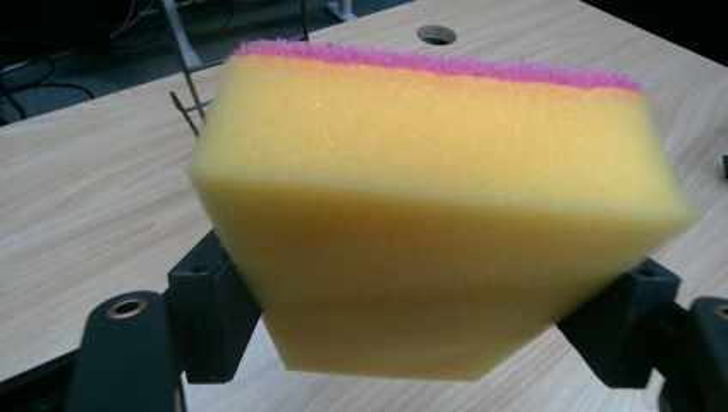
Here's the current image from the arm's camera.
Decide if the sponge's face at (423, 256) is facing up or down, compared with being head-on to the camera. down
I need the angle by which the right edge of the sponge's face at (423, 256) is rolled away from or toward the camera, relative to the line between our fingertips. 3° toward
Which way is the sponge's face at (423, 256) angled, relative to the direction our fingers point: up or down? down
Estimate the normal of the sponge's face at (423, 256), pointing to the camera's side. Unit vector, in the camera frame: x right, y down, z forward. (-0.05, 0.80, -0.60)
